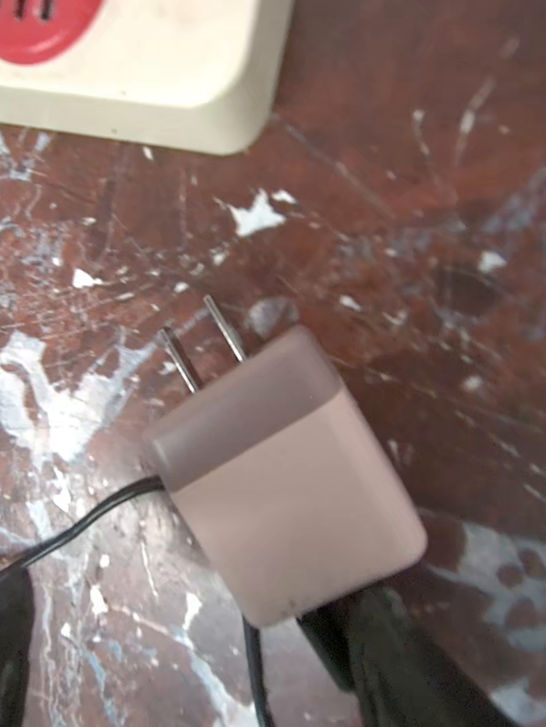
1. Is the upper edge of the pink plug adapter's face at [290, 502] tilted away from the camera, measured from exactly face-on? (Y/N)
N
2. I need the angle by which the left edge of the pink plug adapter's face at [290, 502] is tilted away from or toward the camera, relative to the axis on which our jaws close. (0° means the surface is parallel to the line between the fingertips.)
Away from the camera by 14°
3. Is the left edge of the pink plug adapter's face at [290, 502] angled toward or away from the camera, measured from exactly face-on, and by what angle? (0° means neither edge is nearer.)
Away from the camera by 3°
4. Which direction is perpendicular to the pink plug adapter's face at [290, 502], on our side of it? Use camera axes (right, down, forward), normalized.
(-0.06, 0.18, -0.98)
